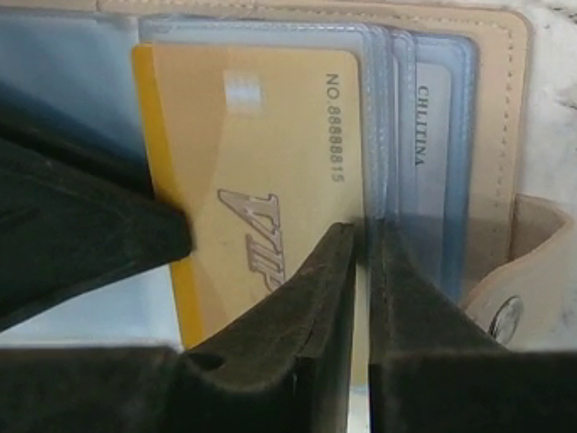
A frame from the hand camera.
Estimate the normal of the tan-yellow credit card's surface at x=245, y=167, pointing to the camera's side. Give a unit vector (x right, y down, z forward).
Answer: (-0.38, 0.45, -0.81)
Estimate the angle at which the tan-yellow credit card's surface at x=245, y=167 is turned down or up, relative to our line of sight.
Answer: 26 degrees down
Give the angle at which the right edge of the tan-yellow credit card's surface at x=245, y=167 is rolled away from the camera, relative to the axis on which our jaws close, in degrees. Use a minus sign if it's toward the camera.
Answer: -15
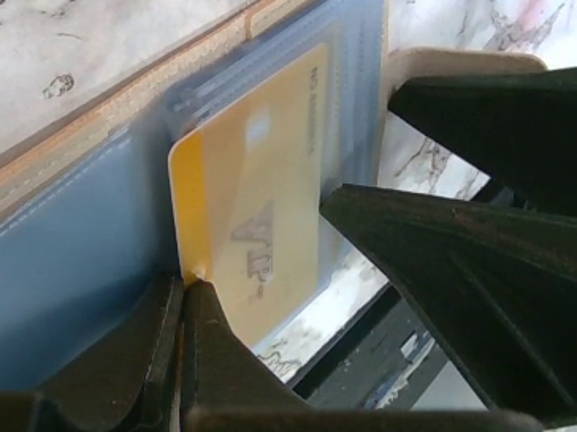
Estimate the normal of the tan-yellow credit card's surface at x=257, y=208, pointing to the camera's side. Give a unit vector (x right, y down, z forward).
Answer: (0.81, 0.37, -0.46)
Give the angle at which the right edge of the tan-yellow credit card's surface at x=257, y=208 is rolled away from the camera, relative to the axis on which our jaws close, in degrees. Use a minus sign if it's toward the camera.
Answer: 48
